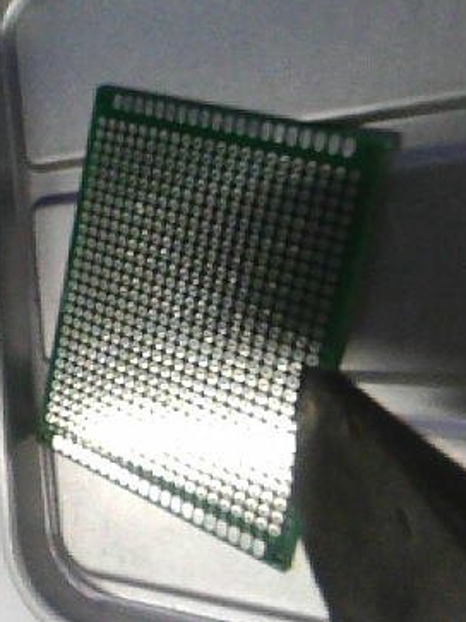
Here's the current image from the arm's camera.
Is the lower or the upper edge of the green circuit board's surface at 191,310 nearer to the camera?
Upper
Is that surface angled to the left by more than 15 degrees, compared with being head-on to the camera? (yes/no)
Yes
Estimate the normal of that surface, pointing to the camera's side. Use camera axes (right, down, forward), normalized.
x=-0.45, y=0.14, z=-0.88
